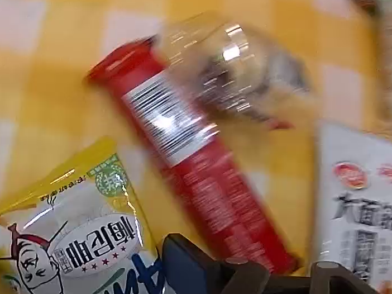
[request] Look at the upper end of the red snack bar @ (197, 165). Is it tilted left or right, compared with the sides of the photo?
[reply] Left.
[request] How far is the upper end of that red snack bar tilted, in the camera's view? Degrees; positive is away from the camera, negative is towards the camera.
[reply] -3
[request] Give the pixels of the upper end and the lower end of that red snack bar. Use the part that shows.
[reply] (114, 50) and (274, 283)
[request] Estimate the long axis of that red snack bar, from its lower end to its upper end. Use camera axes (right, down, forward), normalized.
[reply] (-0.58, -0.82, -0.01)
